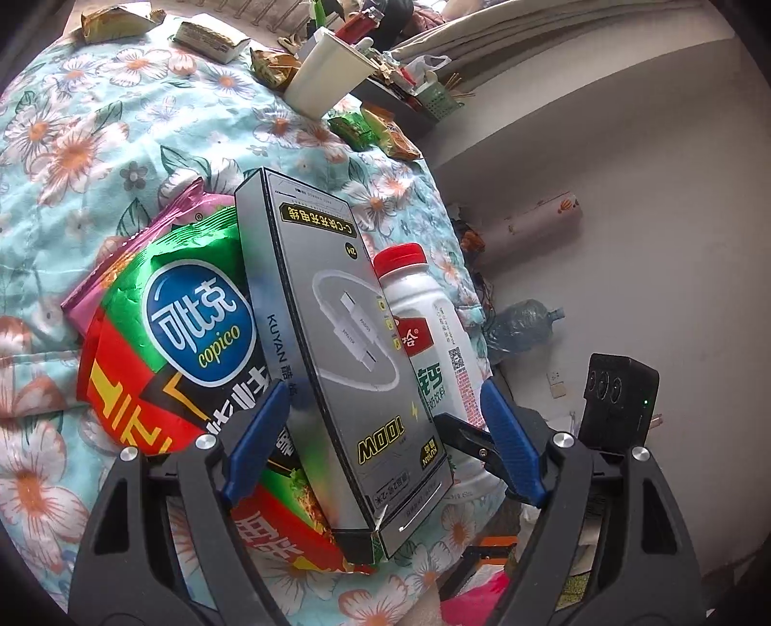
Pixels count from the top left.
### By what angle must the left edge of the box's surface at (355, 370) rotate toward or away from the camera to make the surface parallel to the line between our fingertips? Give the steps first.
Normal (right, down, forward): x=0.78, y=-0.36, z=-0.52
Line between the fingertips: x=1.00, y=0.01, z=0.01
Result: turn it 50 deg away from the camera

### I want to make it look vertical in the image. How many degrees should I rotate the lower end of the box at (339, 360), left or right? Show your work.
Ends: lower (418, 547); upper (280, 162)
Result: turn it 20 deg left

